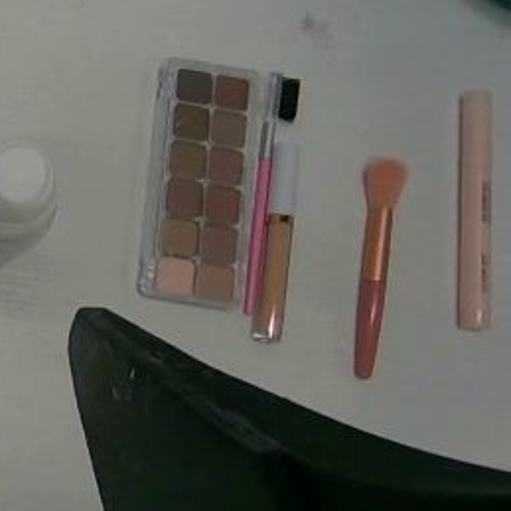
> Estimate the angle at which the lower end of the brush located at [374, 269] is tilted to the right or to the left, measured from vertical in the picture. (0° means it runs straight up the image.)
6° left
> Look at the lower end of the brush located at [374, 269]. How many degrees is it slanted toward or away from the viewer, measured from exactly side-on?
14° toward
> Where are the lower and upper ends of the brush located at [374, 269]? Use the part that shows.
[364, 378] and [385, 160]
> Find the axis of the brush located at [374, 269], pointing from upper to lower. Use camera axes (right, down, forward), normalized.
(-0.12, 0.96, -0.24)
